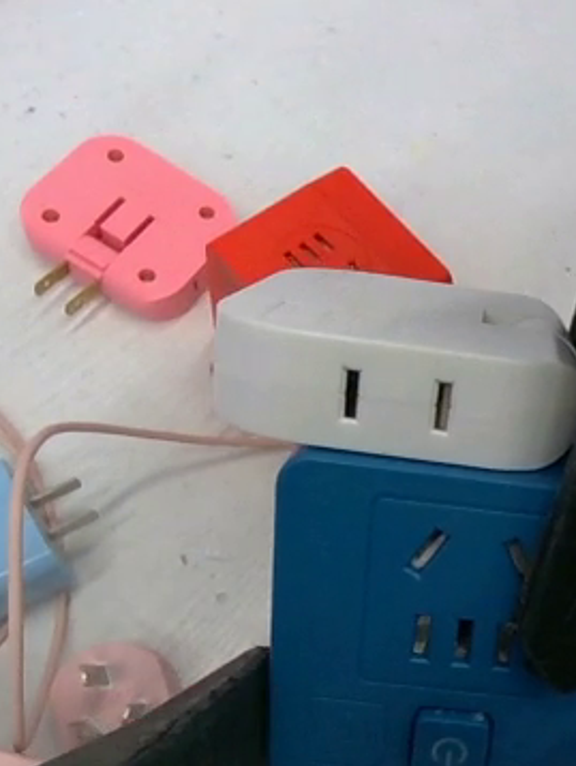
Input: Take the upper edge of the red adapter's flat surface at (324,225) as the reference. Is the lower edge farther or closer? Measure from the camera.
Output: Closer
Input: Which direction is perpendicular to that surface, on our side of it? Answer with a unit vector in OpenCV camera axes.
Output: [0.03, -0.47, -0.88]
